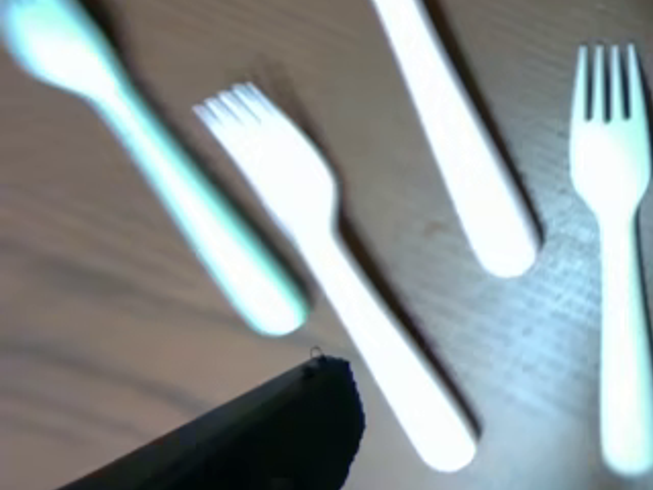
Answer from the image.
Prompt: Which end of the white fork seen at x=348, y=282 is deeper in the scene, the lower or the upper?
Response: lower

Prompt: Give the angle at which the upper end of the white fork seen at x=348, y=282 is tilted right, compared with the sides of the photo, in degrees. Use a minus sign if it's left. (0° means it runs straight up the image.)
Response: -30

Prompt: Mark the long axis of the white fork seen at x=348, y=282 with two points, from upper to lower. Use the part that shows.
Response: x=235, y=86 and x=459, y=469

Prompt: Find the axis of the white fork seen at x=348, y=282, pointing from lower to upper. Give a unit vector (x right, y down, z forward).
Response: x=-0.48, y=-0.87, z=-0.08

